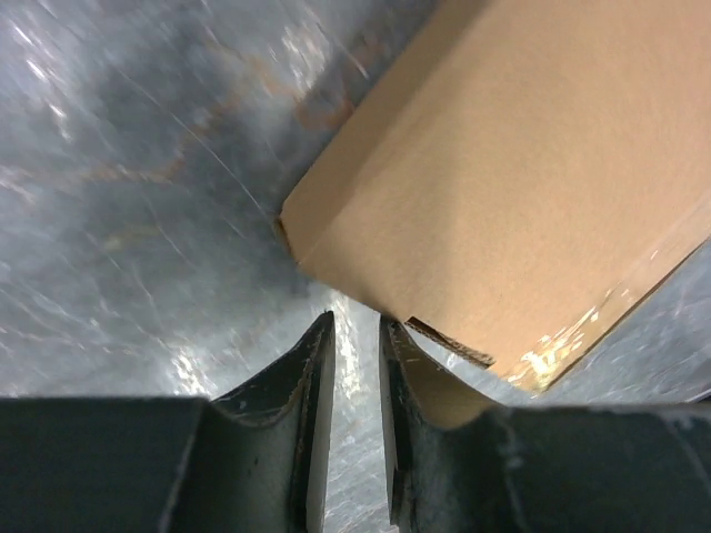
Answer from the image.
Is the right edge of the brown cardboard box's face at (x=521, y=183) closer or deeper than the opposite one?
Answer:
Deeper.
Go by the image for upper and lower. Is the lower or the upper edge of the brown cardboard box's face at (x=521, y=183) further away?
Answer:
Lower.
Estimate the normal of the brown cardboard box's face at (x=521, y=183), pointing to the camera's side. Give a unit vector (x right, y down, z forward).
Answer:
(0.25, 0.53, -0.81)
